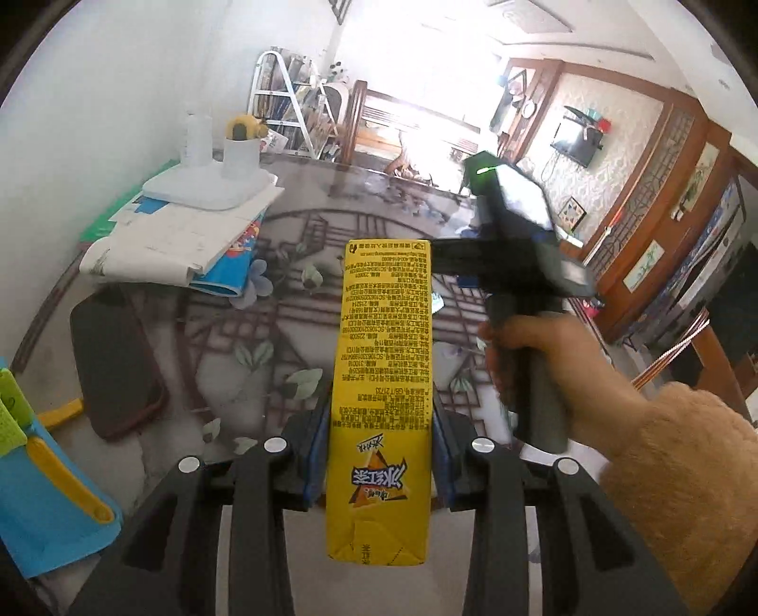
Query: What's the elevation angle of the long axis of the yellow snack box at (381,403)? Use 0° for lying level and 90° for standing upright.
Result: 21°
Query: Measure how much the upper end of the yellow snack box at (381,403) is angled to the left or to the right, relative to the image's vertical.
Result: 4° right
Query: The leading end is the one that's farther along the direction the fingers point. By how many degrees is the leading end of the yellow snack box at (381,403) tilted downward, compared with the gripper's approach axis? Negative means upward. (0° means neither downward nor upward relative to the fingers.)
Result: -53
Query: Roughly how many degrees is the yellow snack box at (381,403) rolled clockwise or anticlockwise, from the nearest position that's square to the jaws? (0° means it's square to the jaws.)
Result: 5° clockwise
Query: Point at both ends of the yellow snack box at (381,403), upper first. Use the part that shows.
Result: (391,238) and (370,564)
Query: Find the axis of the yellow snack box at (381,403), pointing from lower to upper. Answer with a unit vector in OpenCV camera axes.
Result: x=0.07, y=-0.91, z=0.40
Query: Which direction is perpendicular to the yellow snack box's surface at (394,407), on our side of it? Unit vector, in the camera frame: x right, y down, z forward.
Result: x=-0.09, y=-0.41, z=-0.91
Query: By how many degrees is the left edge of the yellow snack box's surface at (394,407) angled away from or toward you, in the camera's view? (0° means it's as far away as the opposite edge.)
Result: 2° away
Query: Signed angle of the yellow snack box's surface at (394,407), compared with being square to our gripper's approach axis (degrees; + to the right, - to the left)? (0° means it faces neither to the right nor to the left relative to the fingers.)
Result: -8
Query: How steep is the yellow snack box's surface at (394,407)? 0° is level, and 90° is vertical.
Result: 29°
